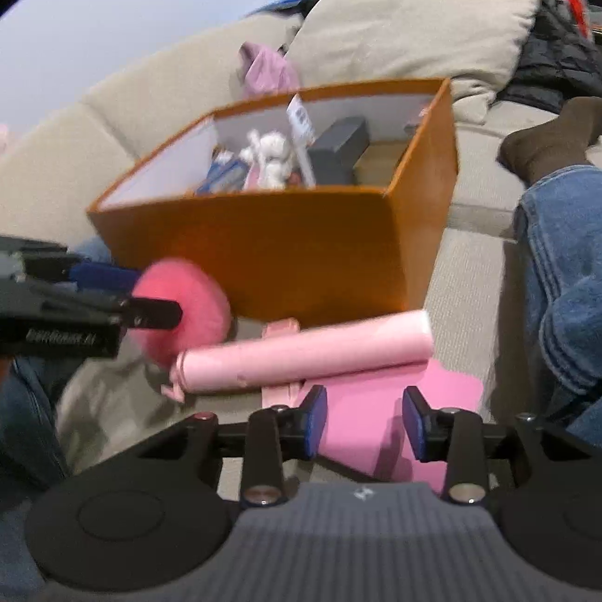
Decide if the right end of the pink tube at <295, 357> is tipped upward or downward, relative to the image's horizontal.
Upward.

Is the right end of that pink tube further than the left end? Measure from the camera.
No.

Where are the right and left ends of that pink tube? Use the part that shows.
<431, 333> and <161, 377>

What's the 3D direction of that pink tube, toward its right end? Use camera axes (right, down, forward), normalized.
x=0.94, y=-0.19, z=-0.27

